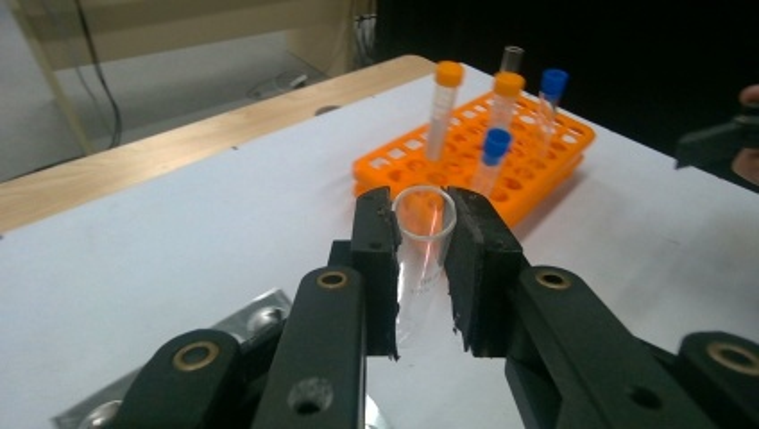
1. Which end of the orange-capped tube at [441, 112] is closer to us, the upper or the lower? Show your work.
Ends: lower [431, 160]; upper [452, 61]
Axis, upper to lower (right, down, forward): (-0.07, 0.69, 0.72)
Result: Upper.
